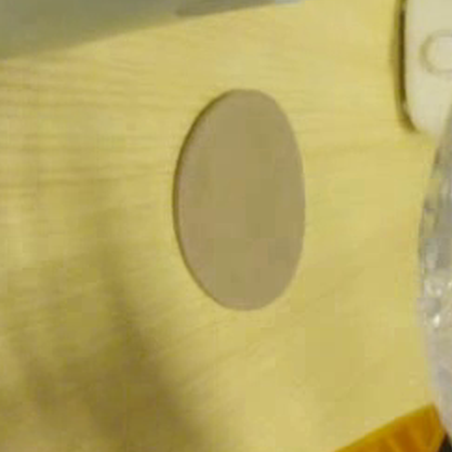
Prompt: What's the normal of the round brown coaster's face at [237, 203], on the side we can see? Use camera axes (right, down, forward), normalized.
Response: [0.77, -0.01, -0.64]

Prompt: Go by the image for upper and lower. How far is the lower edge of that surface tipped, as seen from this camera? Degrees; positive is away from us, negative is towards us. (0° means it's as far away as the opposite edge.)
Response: -2

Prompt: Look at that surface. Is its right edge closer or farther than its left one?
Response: Farther

